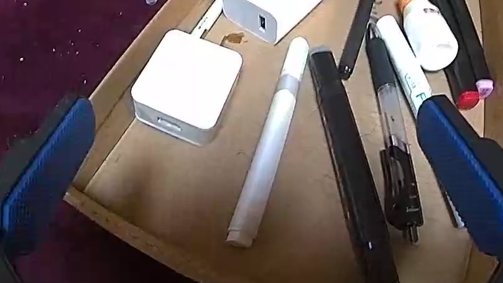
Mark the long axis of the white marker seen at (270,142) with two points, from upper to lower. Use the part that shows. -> (301,37) and (237,246)
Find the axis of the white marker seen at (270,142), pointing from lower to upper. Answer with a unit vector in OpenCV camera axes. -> [0.29, -0.87, 0.40]
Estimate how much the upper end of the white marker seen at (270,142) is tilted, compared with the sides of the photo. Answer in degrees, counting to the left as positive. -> -17
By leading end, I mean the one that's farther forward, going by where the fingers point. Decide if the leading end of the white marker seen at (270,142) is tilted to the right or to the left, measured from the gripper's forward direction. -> to the right
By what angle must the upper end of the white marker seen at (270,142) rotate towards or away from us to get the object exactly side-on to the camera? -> turn it 27° towards us
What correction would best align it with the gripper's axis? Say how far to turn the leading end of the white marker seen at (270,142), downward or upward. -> turn it 26° downward
